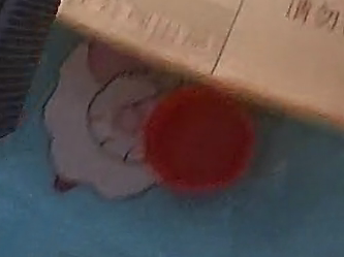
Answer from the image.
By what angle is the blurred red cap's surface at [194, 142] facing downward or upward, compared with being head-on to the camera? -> 0 degrees
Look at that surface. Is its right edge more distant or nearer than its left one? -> nearer
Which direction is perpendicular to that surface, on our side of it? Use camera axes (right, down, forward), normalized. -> [-0.21, -0.03, -0.98]
